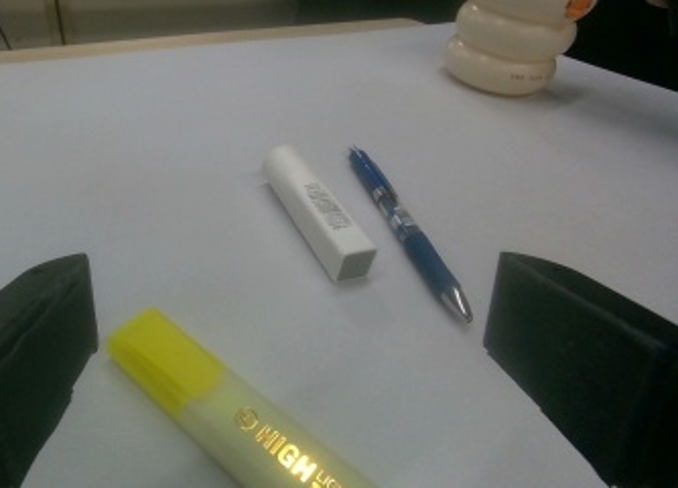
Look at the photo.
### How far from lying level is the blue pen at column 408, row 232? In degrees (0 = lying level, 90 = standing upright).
1 degree.

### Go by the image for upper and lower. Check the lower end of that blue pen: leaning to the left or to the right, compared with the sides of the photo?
Right.

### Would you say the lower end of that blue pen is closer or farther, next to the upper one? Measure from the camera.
Closer.

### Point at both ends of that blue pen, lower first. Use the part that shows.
column 468, row 323 and column 352, row 148

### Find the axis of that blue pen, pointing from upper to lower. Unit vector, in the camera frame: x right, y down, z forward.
[0.30, 0.65, -0.70]

